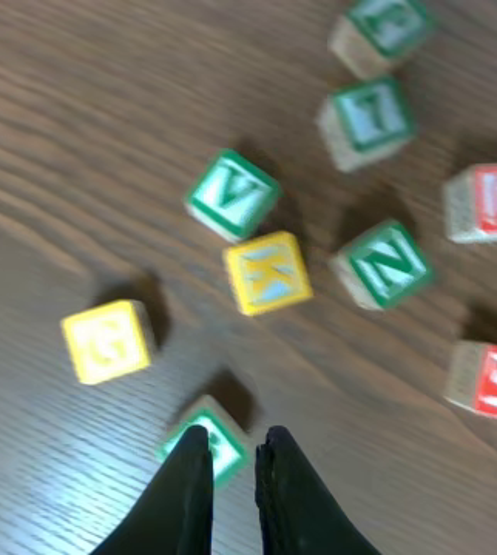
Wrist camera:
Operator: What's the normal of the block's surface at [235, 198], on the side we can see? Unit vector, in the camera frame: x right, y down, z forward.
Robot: x=0.04, y=-0.06, z=-1.00
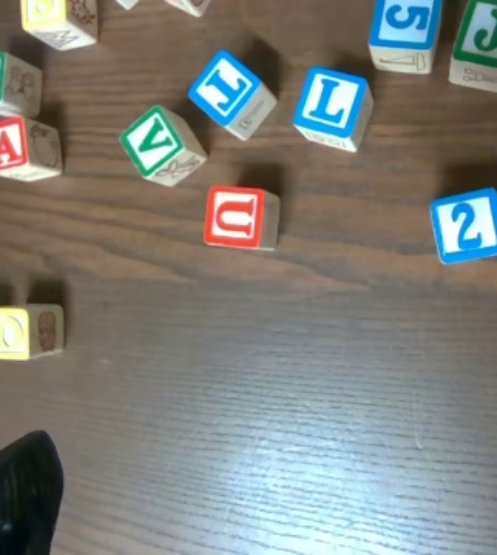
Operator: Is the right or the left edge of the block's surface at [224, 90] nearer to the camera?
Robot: the right edge
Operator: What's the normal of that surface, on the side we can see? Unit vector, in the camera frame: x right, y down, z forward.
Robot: x=-0.34, y=0.01, z=-0.94
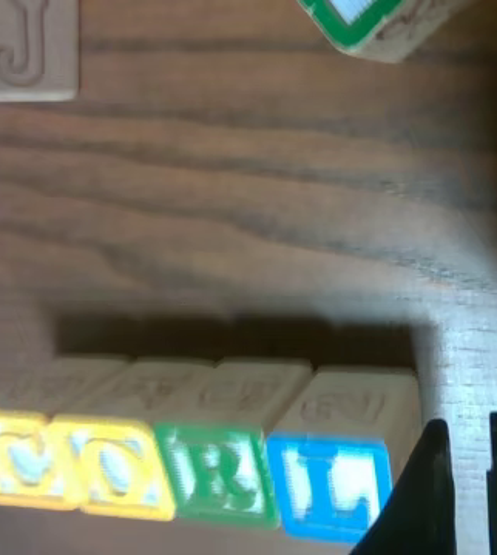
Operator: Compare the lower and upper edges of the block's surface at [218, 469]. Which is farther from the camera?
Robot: the lower edge
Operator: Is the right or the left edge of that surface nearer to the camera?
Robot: the right edge
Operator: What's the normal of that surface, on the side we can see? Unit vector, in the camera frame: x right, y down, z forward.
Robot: x=-0.50, y=0.31, z=-0.80
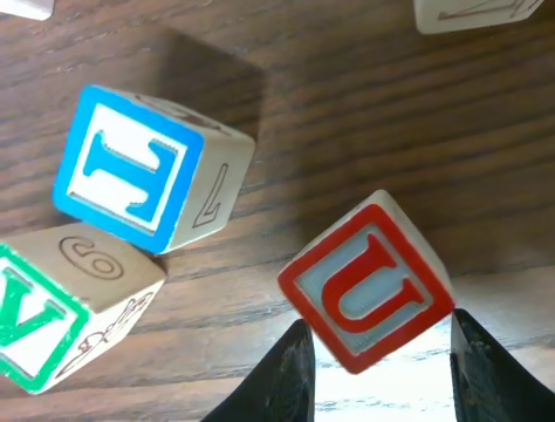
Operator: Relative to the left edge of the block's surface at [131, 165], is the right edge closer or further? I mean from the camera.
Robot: closer
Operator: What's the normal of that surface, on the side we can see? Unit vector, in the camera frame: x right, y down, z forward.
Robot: x=-0.31, y=0.12, z=-0.94
